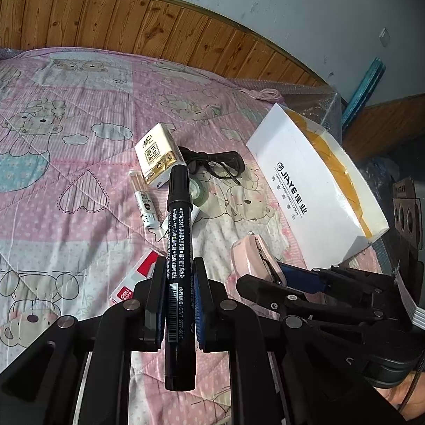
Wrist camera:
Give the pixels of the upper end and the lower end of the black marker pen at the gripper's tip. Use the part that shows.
(179, 163) and (180, 391)
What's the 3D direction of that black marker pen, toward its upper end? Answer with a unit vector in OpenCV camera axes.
(-0.09, -0.83, 0.55)
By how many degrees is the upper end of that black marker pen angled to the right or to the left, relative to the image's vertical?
0°
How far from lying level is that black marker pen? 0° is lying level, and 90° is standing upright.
0°
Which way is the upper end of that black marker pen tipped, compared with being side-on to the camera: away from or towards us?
away from us
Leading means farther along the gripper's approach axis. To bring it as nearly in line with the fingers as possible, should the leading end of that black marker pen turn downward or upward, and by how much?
turn it downward by 39°
